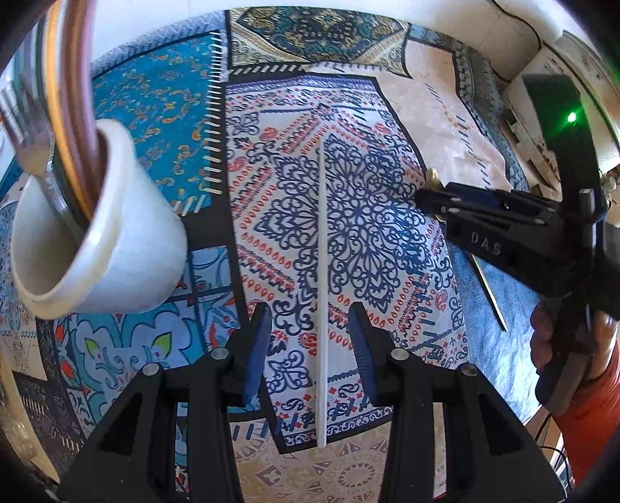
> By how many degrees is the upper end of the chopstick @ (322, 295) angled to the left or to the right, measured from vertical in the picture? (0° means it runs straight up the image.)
0°.
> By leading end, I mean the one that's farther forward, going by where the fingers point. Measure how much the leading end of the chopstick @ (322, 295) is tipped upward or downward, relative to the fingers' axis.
Upward by 59°.
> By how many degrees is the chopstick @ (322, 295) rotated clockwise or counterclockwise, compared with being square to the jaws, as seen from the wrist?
Clockwise by 1°.
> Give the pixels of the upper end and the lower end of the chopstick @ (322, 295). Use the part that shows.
(321, 140) and (320, 447)
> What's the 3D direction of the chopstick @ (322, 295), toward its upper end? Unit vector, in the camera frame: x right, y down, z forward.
(0.01, -0.97, 0.26)
